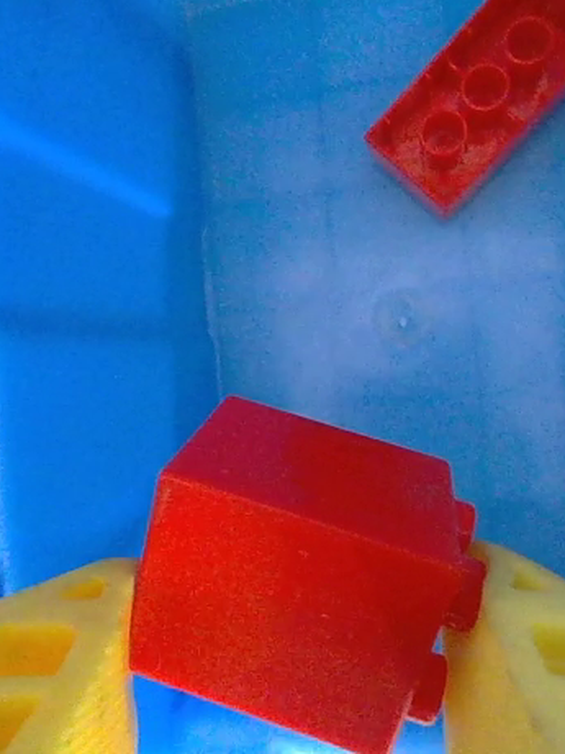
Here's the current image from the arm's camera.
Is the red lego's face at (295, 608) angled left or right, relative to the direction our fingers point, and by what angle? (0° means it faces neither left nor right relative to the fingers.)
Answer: 8 degrees left.
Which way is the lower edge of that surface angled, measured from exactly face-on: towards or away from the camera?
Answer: Away.
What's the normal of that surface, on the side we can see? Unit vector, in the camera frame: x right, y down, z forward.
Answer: (-0.15, 0.22, -0.97)
